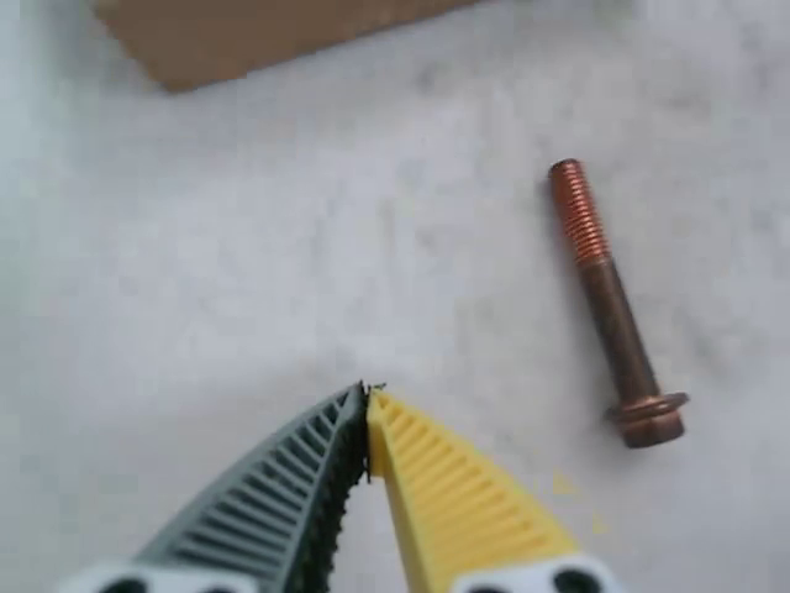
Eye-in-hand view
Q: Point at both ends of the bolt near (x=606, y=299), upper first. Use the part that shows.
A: (x=557, y=162) and (x=659, y=444)
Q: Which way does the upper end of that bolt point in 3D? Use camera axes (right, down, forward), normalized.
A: x=-0.25, y=-0.94, z=0.23
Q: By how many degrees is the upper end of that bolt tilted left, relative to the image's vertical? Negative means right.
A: 20
